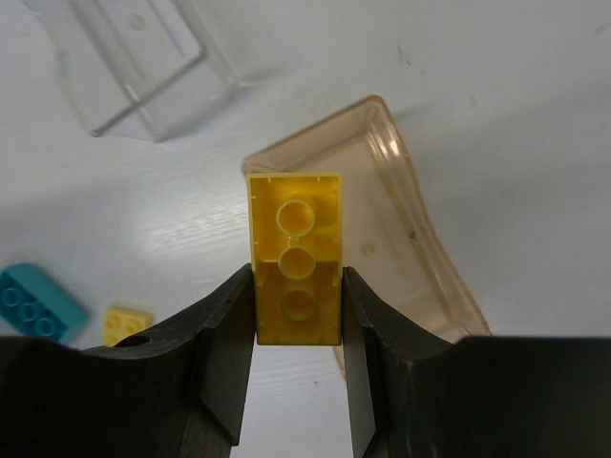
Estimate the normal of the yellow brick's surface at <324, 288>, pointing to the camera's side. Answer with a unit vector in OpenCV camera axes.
(0.02, 0.14, -0.99)
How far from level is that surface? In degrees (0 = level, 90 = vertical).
8°
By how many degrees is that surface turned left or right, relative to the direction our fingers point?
Right by 4°
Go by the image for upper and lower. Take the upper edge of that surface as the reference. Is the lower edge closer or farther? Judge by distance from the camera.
Farther
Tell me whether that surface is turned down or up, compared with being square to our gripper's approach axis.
Up
